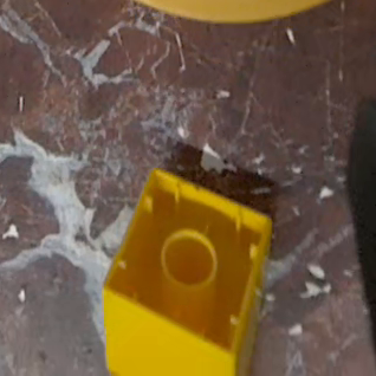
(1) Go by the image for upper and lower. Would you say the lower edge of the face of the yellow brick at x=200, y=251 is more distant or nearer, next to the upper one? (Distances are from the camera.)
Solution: Nearer
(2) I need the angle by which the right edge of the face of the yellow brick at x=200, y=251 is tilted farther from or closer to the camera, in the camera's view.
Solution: Farther from the camera by 5°
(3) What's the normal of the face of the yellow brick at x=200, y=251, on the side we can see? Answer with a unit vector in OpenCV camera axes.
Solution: x=0.05, y=-0.63, z=-0.78
